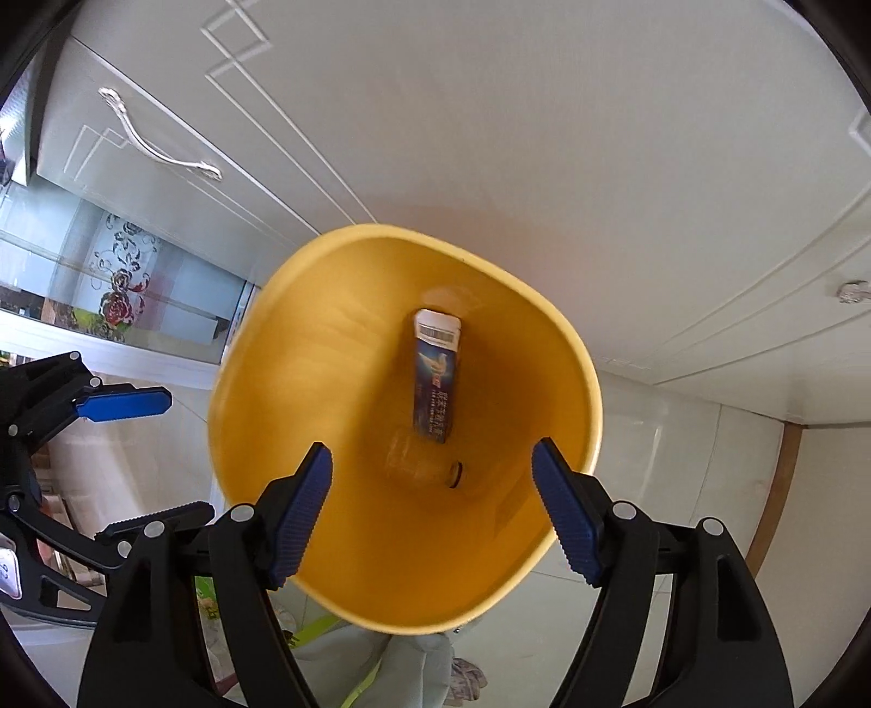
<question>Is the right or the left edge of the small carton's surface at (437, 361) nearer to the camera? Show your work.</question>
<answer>Normal (right, down, forward): [-0.32, 0.58, -0.75]
Result: Right</answer>
